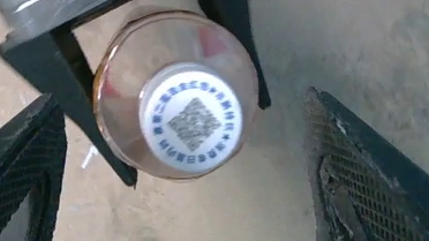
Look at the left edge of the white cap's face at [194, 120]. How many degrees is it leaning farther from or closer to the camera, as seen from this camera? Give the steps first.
Normal (right, down, forward): (0.23, 0.28, -0.93)
Result: closer by 12°
